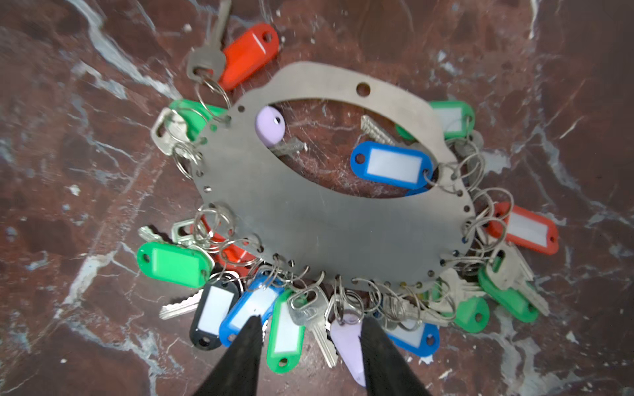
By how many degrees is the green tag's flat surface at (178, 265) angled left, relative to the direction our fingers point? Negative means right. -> 8
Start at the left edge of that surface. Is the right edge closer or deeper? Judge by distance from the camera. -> closer
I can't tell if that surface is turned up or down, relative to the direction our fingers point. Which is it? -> up
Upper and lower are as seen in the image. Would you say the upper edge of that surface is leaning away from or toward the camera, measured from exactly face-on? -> toward
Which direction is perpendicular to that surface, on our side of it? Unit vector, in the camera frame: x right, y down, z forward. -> (-0.08, 0.09, -0.99)
